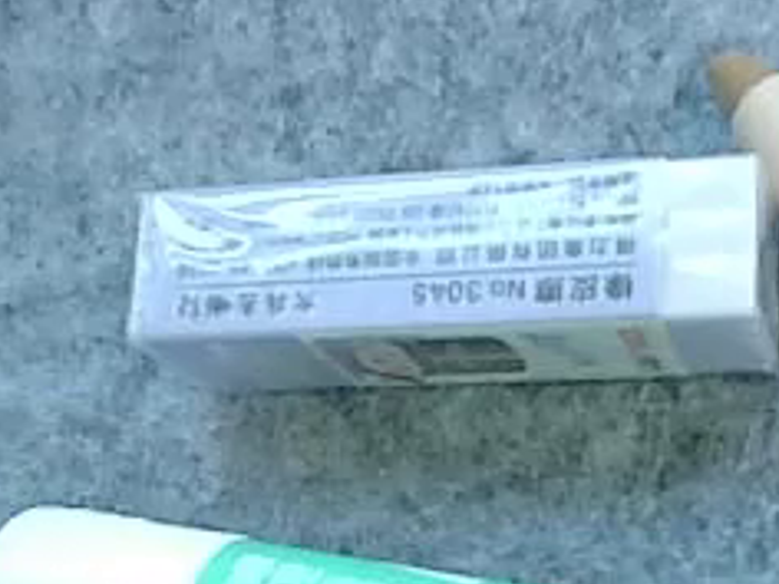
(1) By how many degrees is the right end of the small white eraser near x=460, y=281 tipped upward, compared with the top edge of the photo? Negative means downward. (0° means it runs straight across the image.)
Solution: 3
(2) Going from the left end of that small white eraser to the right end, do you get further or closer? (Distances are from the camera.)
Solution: closer
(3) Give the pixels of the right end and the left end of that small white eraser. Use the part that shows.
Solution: x=777, y=267 and x=124, y=295
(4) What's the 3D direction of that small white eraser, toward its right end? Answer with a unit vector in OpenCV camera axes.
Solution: (0.93, -0.06, -0.36)
